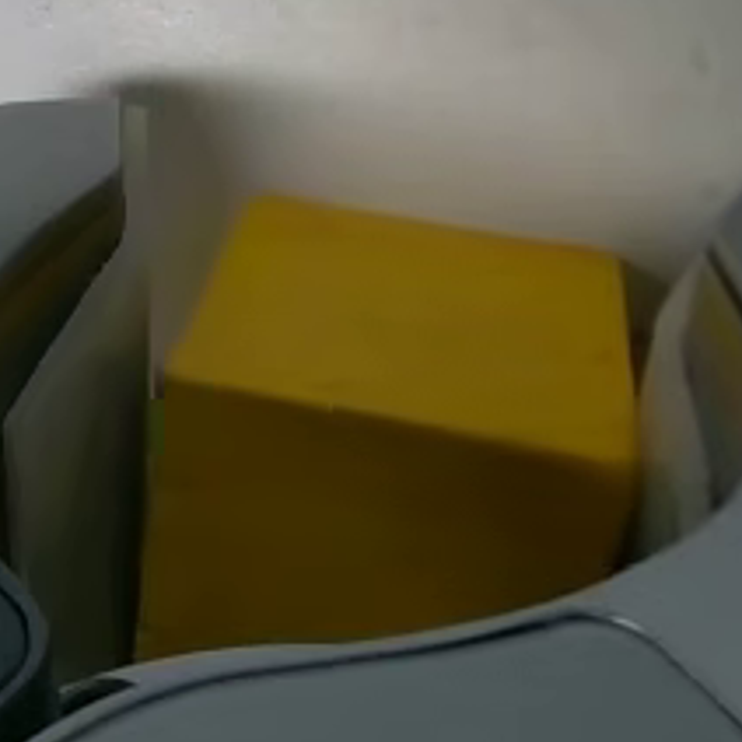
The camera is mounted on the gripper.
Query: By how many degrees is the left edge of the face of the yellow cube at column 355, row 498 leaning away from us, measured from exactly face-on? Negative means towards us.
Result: 7
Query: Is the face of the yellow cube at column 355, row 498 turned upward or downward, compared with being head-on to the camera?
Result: Down
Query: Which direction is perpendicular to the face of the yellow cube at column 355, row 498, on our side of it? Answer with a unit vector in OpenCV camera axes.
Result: [-0.09, 0.42, -0.90]
